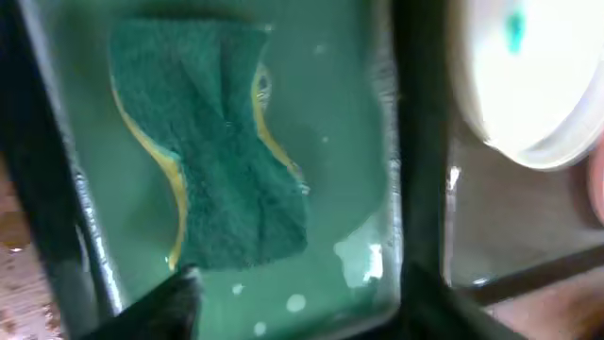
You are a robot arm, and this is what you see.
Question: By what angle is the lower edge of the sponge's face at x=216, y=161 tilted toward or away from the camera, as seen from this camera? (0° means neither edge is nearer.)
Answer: 6° away

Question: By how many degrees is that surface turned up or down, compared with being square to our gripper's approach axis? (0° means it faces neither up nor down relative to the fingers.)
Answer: 19° up

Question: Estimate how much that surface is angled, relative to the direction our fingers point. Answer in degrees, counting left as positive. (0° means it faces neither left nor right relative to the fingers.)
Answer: -17

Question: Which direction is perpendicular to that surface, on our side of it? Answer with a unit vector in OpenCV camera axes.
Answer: (0.26, 0.13, -0.96)

